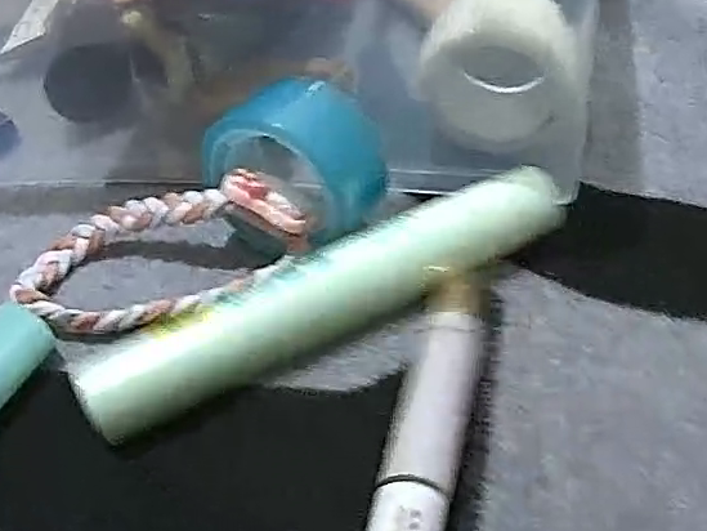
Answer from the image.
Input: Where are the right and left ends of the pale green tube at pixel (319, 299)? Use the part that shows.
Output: (555, 185) and (87, 418)
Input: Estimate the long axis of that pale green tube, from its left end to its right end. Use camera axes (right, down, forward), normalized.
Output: [0.86, -0.42, 0.27]
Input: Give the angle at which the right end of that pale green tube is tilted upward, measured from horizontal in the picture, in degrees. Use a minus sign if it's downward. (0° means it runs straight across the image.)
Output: 26
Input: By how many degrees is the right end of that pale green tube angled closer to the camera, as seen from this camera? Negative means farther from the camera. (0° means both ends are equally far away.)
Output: -14
